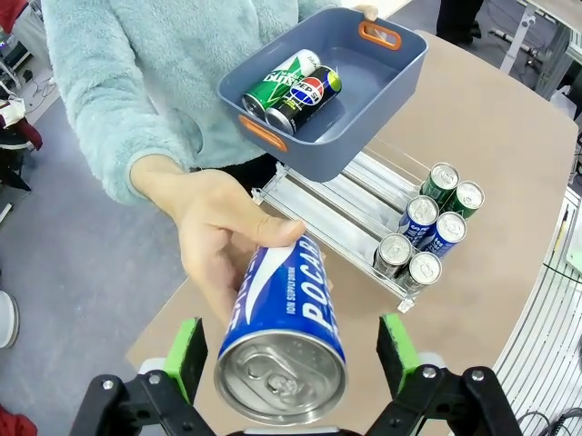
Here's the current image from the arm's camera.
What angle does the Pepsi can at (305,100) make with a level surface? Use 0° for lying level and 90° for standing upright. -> 1 degree
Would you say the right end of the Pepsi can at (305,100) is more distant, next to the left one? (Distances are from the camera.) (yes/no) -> yes
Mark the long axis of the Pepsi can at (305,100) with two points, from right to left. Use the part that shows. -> (336,72) and (274,129)
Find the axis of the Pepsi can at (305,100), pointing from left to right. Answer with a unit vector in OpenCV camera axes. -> [0.65, -0.72, 0.23]
